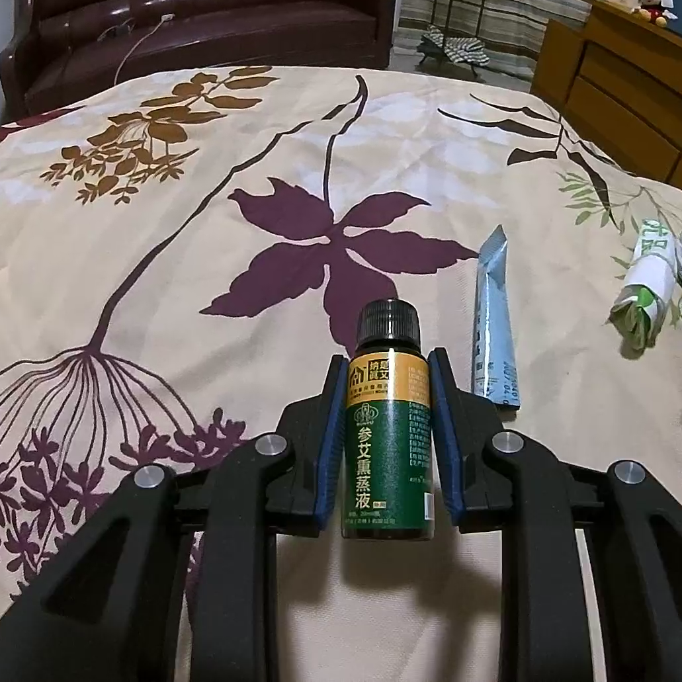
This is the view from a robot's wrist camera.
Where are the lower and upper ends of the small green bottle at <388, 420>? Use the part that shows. <387, 539> and <389, 299>
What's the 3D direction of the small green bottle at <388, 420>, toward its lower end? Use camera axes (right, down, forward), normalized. [-0.07, 0.90, -0.43]
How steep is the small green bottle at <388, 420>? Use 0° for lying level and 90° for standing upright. 8°
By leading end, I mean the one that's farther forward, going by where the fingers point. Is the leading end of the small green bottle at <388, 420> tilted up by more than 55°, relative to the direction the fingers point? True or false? False
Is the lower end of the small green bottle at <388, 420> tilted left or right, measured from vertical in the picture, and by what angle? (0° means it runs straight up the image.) 1° left
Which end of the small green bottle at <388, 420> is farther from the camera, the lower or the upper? Upper
